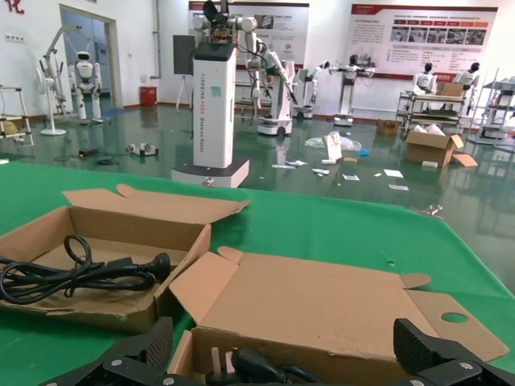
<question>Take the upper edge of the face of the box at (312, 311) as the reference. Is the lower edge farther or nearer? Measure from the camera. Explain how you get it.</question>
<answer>Normal (right, down, forward): x=0.08, y=-0.99, z=-0.15
Result: nearer</answer>
